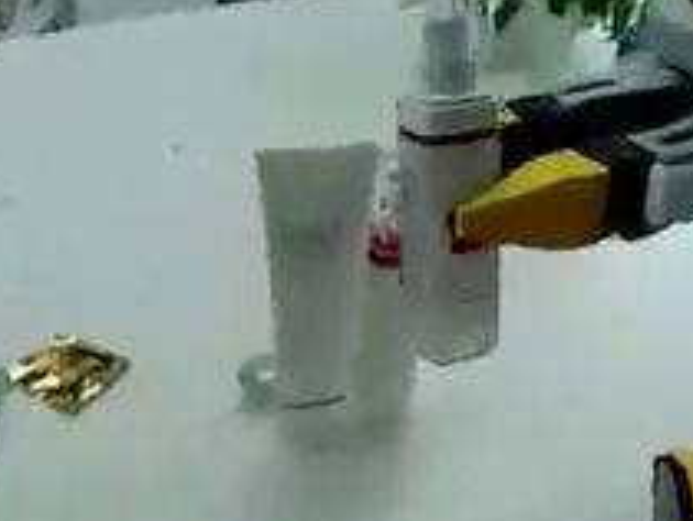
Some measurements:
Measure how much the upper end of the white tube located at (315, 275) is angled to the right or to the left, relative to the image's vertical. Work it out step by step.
Ends: upper (315, 141); lower (315, 408)
Result: 0 deg
